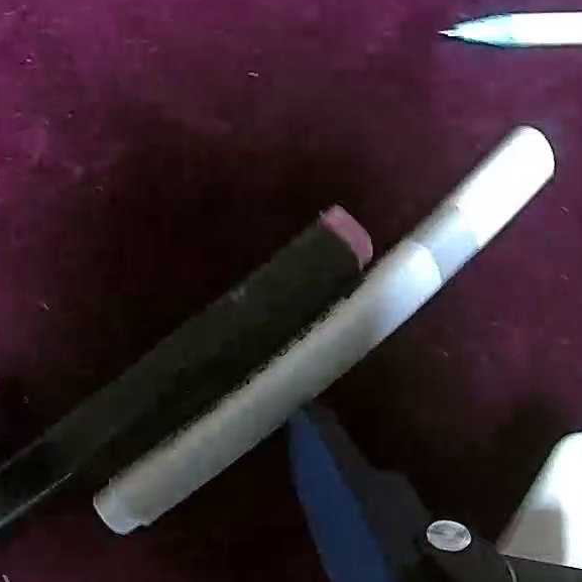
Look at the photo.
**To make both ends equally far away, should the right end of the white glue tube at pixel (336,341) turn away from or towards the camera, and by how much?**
Turn it towards the camera by 11 degrees.

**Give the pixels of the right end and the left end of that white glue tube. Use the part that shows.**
(545,137) and (105,523)

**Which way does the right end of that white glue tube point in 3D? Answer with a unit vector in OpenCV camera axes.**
[0.76, -0.64, 0.14]

